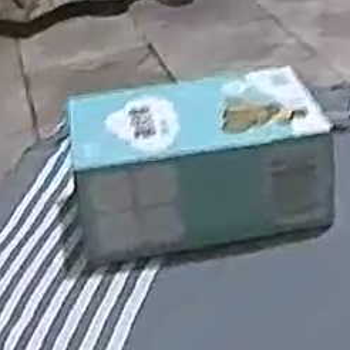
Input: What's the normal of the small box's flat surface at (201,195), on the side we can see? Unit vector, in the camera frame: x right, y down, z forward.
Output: (0.12, 0.39, -0.91)
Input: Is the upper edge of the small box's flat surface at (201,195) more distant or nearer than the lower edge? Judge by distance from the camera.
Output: nearer
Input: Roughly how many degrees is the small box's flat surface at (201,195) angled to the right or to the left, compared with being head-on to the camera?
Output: 9 deg right
